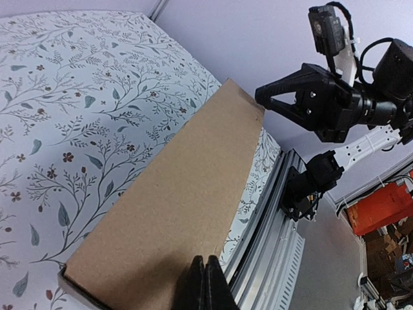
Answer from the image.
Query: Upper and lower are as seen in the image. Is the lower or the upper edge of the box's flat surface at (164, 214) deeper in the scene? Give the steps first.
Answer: Normal (right, down, forward): [0.53, -0.58, -0.62]
Result: Upper.
